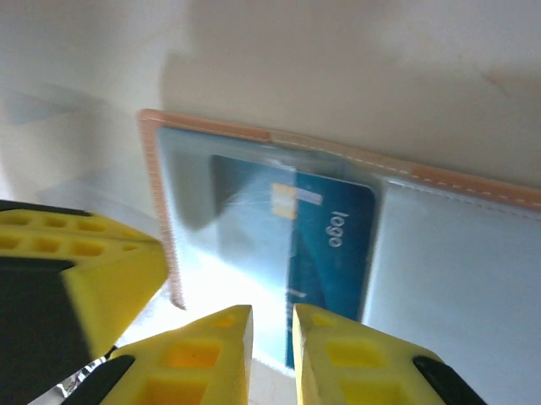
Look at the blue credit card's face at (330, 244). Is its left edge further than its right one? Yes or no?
yes
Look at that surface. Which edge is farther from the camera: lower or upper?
lower
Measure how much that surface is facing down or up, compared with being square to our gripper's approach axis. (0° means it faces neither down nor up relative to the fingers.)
0 deg
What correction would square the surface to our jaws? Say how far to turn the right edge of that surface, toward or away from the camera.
turn it 27 deg away from the camera
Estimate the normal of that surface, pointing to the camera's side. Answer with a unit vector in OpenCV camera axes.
x=-0.46, y=0.40, z=-0.79
